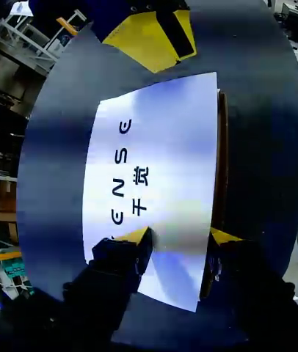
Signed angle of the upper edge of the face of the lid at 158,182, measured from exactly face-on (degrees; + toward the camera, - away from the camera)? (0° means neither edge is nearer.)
-3
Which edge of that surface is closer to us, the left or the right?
Right.
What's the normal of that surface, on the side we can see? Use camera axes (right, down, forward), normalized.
(-0.58, -0.09, -0.81)
